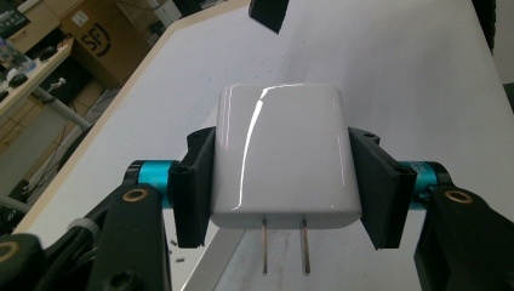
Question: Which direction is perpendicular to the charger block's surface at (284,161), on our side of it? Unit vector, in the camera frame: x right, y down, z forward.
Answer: (-0.05, -0.46, -0.89)

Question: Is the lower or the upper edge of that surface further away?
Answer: The upper edge.

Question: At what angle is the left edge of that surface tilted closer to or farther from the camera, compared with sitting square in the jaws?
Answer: Farther from the camera by 3 degrees.

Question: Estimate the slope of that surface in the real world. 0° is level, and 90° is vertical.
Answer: 25 degrees.

